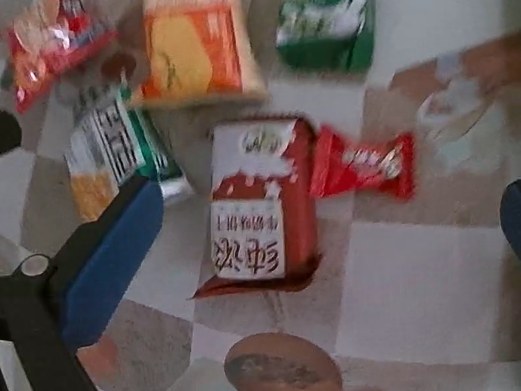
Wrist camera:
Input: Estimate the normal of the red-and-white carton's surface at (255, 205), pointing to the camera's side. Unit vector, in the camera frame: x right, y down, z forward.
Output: [-0.35, -0.08, -0.93]
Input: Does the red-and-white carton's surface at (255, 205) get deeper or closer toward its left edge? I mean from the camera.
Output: deeper
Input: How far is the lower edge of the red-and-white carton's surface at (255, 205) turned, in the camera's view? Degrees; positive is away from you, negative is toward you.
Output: -3
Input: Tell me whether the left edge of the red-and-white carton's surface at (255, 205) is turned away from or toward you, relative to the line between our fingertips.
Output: away
